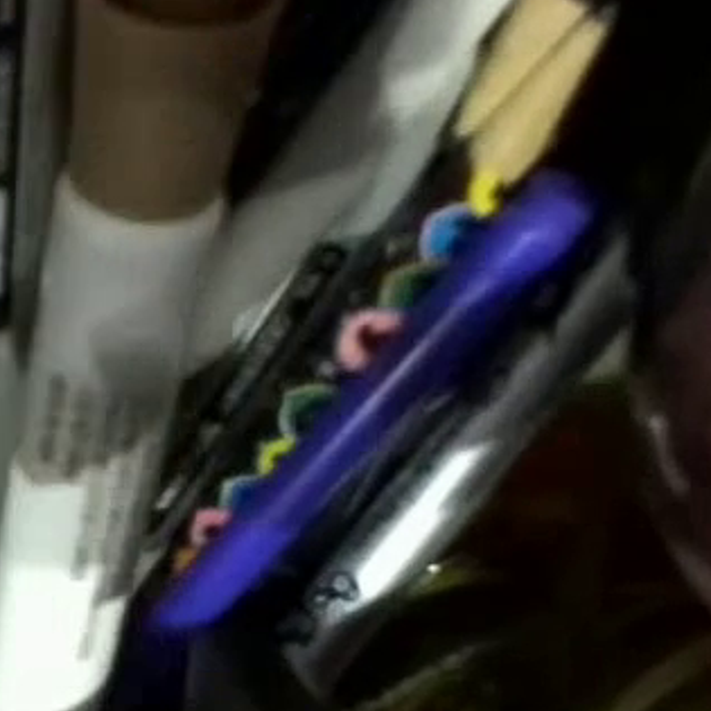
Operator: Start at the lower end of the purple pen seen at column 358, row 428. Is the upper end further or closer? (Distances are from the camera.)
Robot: Closer.
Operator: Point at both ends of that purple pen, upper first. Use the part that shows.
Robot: column 579, row 186 and column 158, row 646
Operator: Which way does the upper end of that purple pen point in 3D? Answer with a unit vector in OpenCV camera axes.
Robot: (0.54, -0.67, -0.50)
